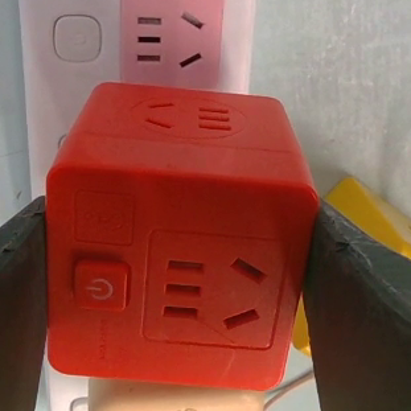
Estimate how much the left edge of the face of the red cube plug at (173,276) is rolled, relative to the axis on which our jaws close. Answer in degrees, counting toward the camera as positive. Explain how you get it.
Normal (right, down, forward): (0.05, 0.42, -0.91)
Line between the fingertips: (1.00, -0.01, 0.03)
Result: 2

